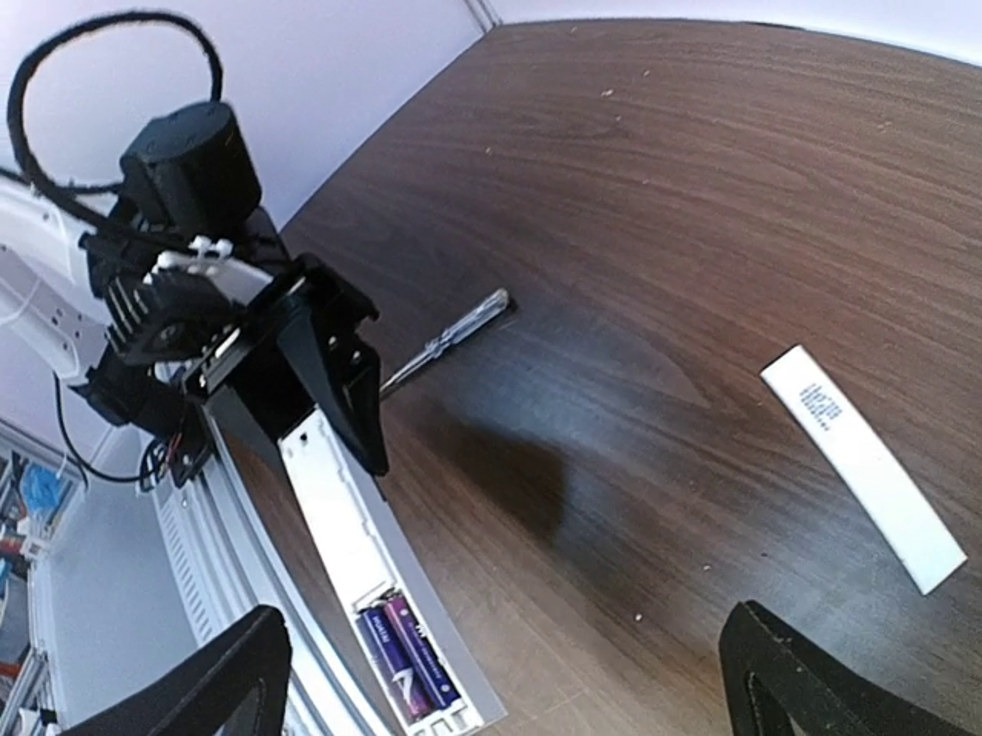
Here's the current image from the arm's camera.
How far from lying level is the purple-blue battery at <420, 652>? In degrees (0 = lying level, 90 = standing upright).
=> 5°
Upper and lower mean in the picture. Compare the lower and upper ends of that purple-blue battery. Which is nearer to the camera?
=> lower
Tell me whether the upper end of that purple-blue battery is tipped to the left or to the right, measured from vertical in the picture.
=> left
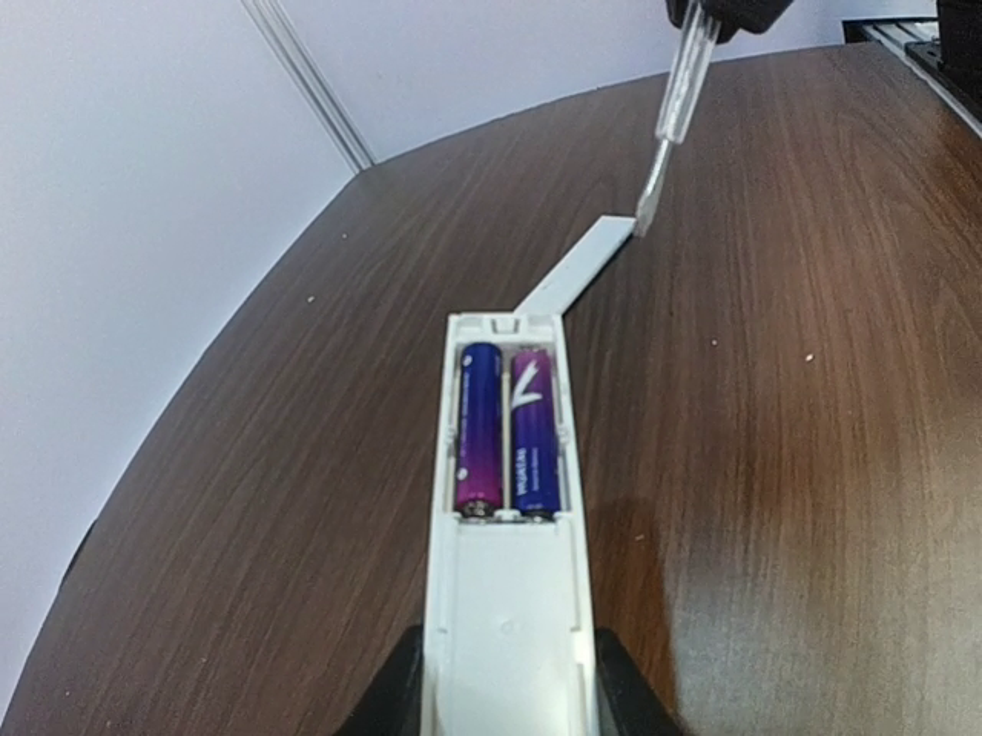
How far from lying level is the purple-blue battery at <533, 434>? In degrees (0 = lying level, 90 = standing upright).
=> 4°
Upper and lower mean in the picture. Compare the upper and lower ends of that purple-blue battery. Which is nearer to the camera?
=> lower
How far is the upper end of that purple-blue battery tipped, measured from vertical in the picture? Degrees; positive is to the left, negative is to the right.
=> 3
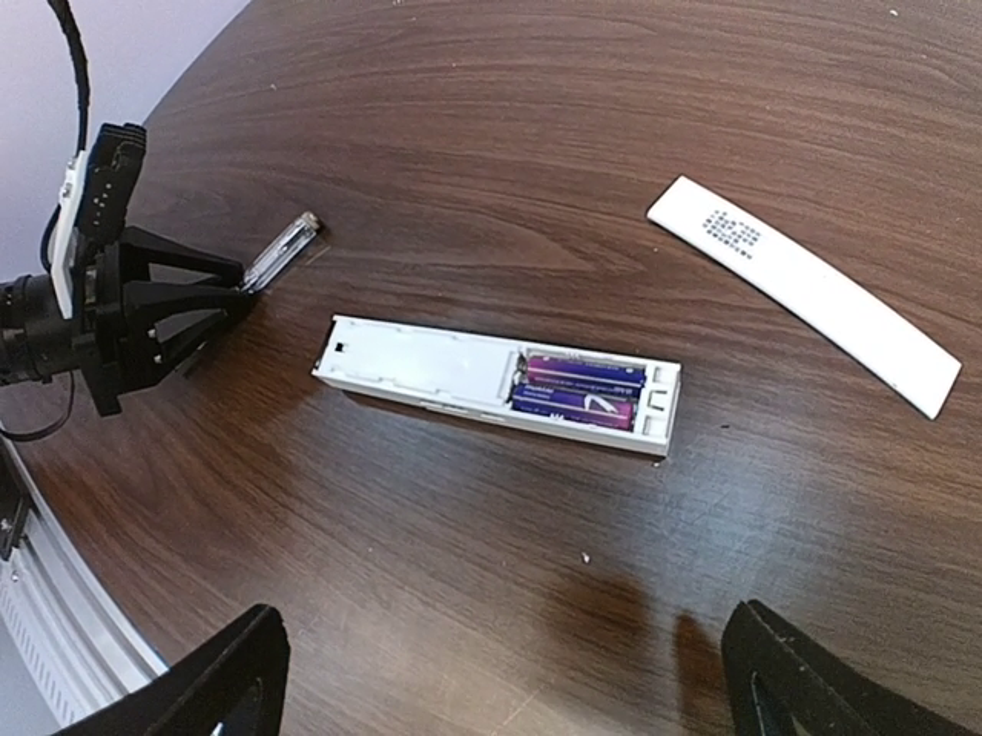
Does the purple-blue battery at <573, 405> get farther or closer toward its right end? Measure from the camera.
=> closer
